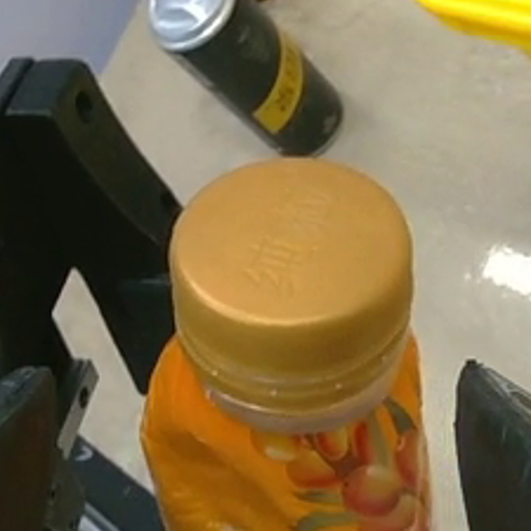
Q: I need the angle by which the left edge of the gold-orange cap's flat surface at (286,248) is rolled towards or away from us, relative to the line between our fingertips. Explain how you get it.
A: Normal (right, down, forward): [-0.05, -0.67, -0.74]
Line between the fingertips: [1.00, 0.00, 0.00]
Result: 3° away
